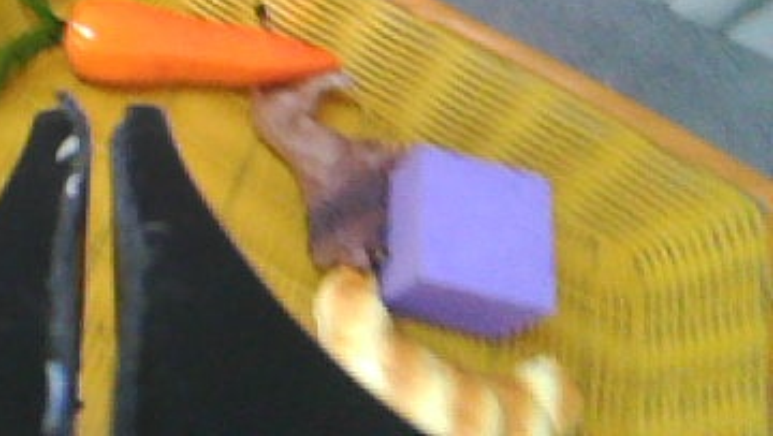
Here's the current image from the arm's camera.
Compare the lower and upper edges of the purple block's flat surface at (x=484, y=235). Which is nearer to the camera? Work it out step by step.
Normal (right, down, forward): x=0.36, y=-0.33, z=-0.87
Result: lower

